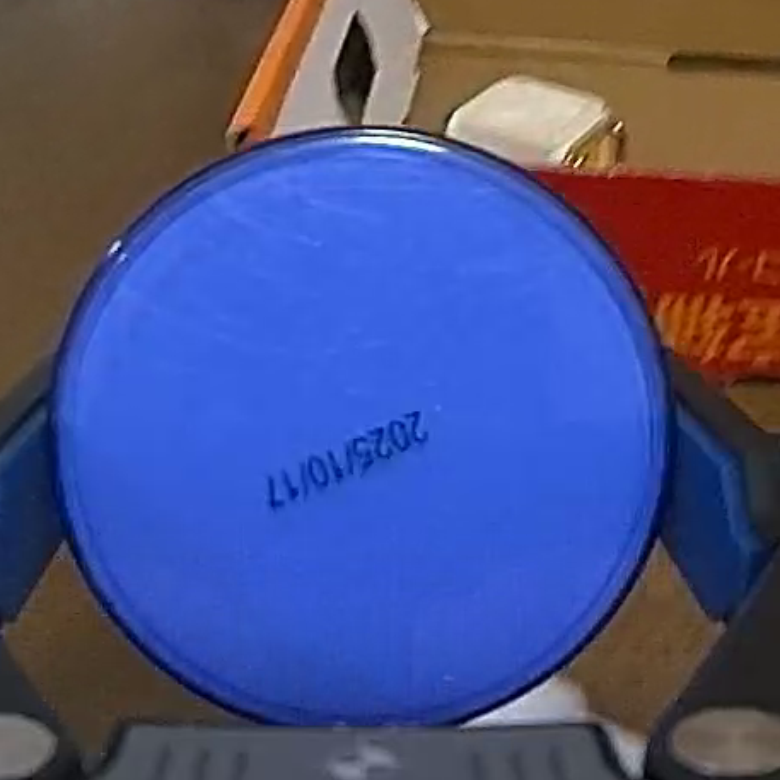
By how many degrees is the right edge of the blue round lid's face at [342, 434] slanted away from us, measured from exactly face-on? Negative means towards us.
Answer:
-2
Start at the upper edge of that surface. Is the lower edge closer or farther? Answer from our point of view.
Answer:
Farther.
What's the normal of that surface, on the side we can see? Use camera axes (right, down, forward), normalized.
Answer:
[0.01, 0.12, -0.99]
